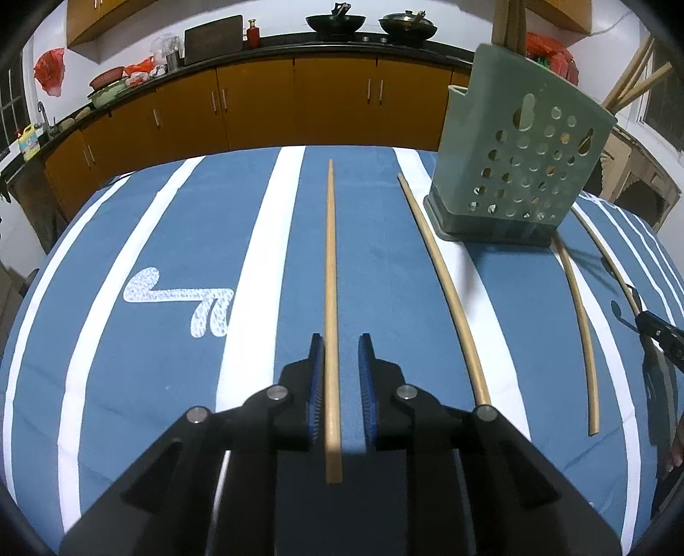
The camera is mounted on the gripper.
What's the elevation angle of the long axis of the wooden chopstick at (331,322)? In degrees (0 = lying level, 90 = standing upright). 2°
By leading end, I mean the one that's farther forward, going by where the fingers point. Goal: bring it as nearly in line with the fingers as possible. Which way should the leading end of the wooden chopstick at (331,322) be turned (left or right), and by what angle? turn it right by 2°
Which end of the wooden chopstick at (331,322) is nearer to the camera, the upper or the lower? the lower end
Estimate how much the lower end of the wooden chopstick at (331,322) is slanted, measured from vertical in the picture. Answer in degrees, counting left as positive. -1
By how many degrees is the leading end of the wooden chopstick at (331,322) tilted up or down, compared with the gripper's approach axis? up by 34°
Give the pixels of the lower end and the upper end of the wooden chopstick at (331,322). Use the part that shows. (334,483) and (330,159)
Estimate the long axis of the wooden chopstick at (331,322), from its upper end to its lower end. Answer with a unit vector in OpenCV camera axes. x=0.03, y=0.76, z=-0.65
